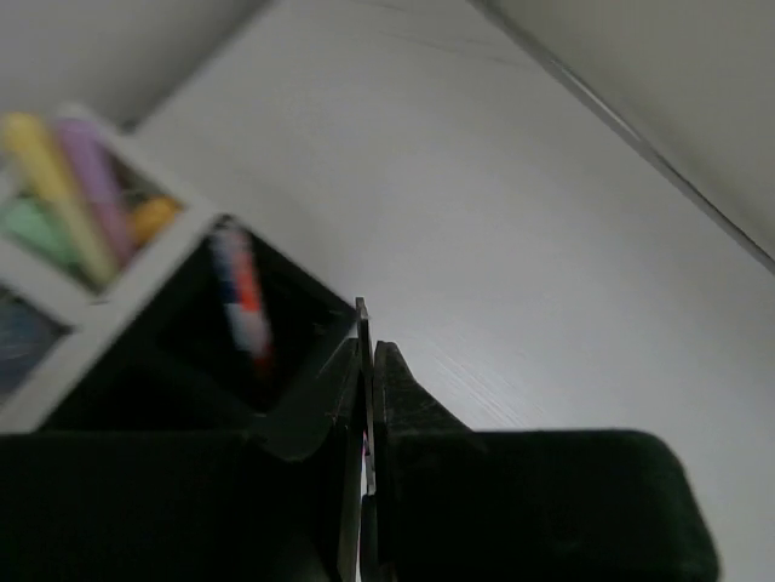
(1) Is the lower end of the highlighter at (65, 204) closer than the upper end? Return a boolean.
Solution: false
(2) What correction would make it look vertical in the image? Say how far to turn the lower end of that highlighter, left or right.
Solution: turn it left by 29°
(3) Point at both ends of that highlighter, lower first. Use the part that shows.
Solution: (109, 283) and (14, 114)
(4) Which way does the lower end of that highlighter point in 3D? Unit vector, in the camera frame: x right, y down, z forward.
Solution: [0.08, 0.78, 0.62]
